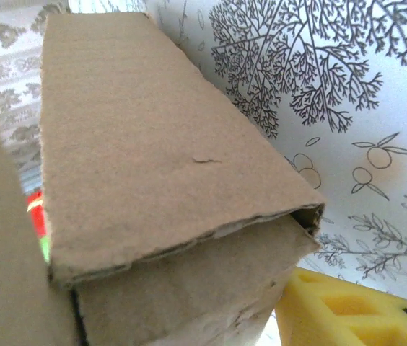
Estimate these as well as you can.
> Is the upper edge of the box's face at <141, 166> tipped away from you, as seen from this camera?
yes
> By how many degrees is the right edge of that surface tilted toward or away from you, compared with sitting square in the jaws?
away by 6 deg
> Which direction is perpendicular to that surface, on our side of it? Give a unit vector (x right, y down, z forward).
[0.12, -0.72, -0.69]
